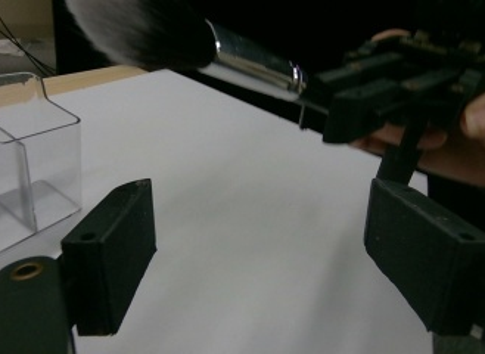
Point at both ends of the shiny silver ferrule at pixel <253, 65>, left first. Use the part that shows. <201, 41> and <304, 88>
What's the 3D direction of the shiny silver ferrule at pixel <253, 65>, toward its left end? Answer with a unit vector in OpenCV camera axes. [-0.60, 0.01, -0.80]
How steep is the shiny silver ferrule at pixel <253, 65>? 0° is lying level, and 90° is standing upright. 16°
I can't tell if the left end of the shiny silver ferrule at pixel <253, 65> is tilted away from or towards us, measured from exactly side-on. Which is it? Towards
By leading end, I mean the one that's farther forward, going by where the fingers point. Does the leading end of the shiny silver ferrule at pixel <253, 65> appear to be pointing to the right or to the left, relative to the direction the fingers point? Right
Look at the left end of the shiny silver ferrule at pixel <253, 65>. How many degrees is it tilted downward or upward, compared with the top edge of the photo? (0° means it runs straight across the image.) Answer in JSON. {"direction": "up", "degrees": 24}
